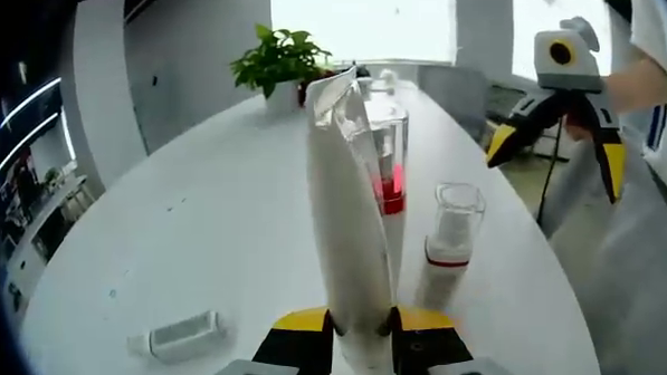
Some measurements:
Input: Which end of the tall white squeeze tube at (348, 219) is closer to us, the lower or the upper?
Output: Upper
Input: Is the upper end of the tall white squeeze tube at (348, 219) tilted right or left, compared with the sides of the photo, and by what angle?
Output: Left by 7°
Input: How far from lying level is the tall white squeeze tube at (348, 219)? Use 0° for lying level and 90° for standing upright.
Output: 74°
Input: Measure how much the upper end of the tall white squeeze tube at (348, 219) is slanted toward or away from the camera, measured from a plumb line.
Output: Away by 16°
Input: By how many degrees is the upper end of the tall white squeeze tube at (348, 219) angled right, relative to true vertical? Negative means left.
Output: -1
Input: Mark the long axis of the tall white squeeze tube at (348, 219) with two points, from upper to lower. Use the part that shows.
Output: (331, 70) and (366, 368)
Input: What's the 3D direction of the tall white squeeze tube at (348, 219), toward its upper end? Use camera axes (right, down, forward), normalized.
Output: x=-0.12, y=-0.96, z=-0.26
